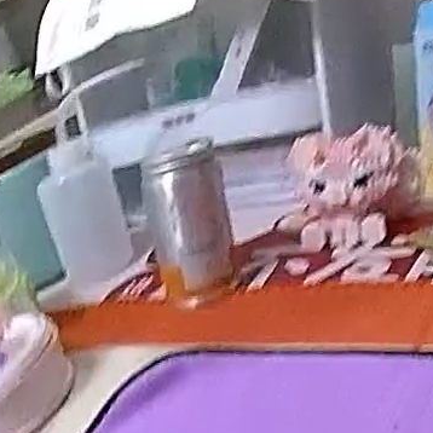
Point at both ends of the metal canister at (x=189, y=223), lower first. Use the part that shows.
(x=203, y=302) and (x=178, y=144)
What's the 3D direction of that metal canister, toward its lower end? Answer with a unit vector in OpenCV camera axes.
x=0.19, y=0.96, z=0.19
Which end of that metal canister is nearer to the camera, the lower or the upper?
Upper
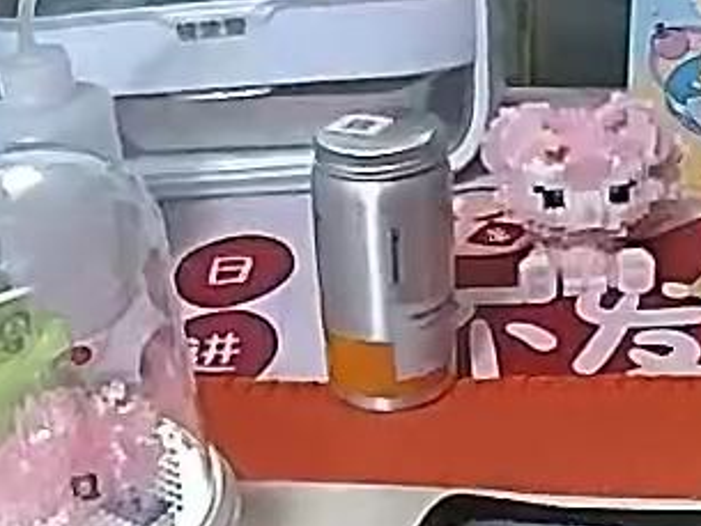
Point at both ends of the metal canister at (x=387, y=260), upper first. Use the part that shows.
(x=377, y=112) and (x=398, y=409)
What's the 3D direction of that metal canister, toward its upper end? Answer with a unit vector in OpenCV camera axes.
x=-0.08, y=-0.91, z=-0.41
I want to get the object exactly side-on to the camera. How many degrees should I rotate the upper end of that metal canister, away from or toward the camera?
Turn it away from the camera by 25 degrees
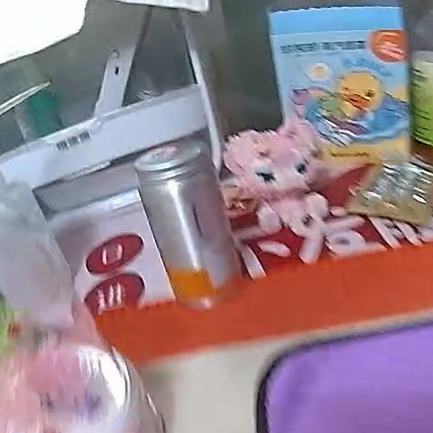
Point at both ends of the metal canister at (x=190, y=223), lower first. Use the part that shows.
(x=213, y=303) and (x=167, y=144)
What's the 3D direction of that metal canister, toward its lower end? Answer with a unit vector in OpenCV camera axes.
x=0.23, y=0.90, z=0.36
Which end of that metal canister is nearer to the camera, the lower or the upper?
Upper
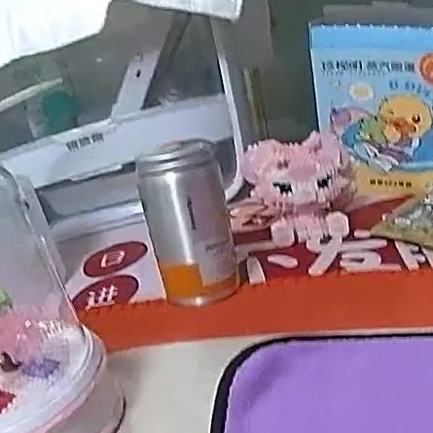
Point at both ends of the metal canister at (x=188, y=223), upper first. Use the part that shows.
(x=171, y=143) and (x=205, y=304)
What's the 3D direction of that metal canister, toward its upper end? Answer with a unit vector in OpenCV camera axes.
x=-0.17, y=-0.95, z=-0.25
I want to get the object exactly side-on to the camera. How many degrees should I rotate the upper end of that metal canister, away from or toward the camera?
Turn it away from the camera by 15 degrees
